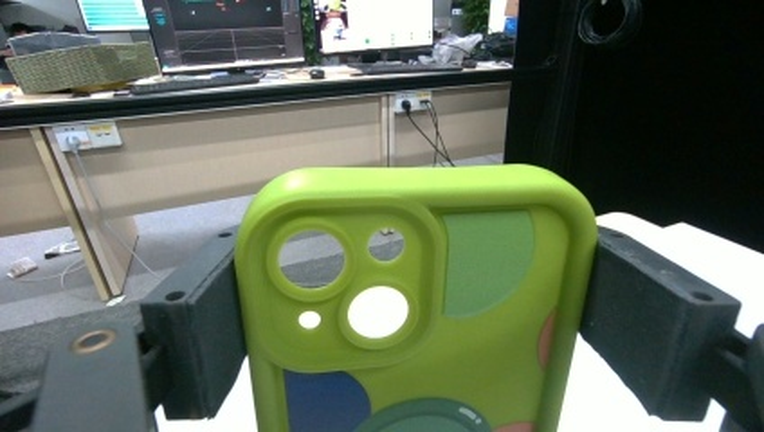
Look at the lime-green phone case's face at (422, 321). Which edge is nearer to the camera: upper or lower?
The upper edge
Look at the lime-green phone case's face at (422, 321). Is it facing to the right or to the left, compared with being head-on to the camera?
To the right
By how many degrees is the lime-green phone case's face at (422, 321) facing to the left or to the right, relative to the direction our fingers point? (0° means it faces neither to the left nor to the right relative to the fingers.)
To the right by 6°
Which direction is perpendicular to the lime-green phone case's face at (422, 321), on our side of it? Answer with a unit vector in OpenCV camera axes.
[0.11, 0.28, -0.96]
